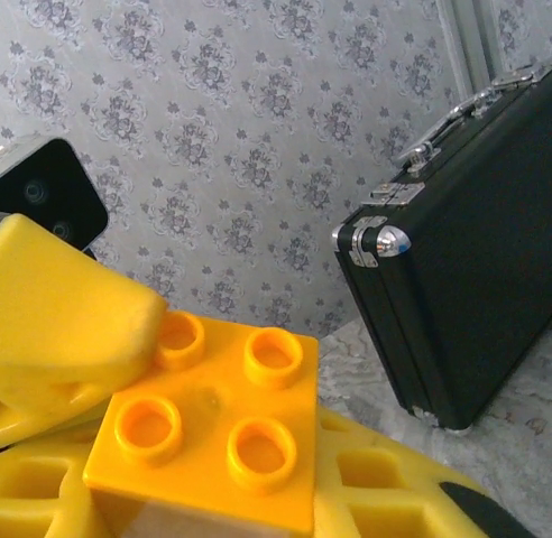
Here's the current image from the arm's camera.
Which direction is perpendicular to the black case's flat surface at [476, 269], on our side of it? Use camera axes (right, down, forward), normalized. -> [0.63, 0.13, -0.77]
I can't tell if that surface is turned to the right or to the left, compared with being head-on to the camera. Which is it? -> right
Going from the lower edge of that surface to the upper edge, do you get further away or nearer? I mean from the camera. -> nearer
